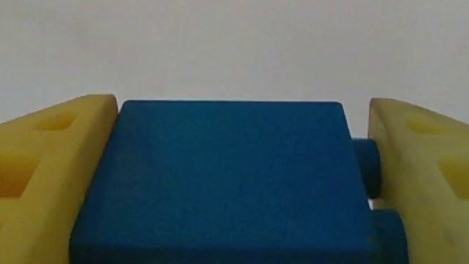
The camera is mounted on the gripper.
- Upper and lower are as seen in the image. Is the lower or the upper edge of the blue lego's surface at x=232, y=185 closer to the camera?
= lower
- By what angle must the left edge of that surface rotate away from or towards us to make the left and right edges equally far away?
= turn it towards us by 2°
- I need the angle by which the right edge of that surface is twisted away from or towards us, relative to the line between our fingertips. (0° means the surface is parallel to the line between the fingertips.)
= towards by 2°
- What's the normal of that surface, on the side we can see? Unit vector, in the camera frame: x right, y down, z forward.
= [-0.02, -0.74, -0.68]
